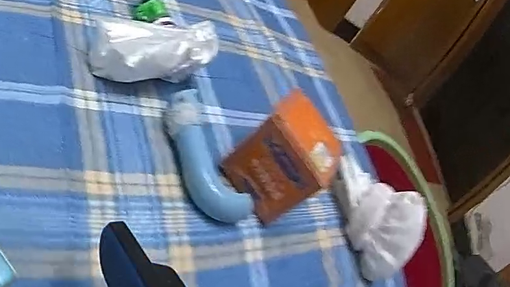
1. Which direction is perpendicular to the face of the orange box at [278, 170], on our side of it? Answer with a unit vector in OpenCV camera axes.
(-0.43, 0.41, -0.81)
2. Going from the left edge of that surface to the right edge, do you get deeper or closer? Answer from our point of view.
closer
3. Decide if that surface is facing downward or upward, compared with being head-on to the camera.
down
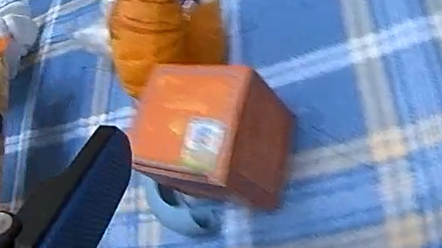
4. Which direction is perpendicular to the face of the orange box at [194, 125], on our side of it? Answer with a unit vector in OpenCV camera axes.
(-0.45, -0.34, -0.83)
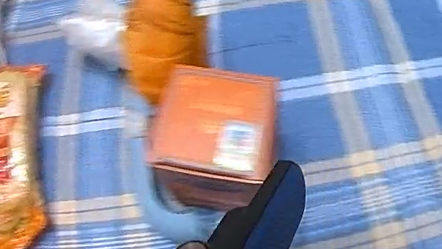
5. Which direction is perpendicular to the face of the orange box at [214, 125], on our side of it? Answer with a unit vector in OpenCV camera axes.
(-0.13, -0.44, -0.89)
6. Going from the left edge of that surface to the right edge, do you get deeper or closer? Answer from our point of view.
closer
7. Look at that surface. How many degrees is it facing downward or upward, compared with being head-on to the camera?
up by 26°
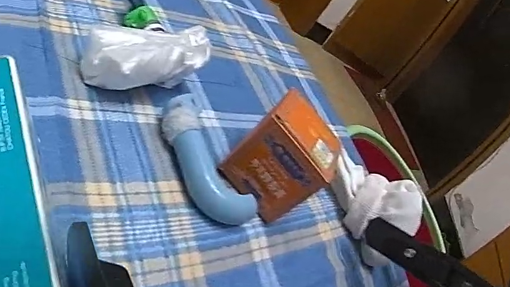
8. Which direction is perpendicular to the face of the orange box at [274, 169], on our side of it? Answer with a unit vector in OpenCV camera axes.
(-0.35, 0.43, -0.83)
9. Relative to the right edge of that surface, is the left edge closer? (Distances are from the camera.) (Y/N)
N
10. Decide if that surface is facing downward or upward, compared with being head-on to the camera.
down
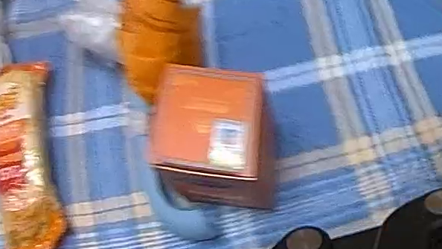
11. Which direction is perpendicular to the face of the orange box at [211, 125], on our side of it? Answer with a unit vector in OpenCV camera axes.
(-0.20, -0.38, -0.90)
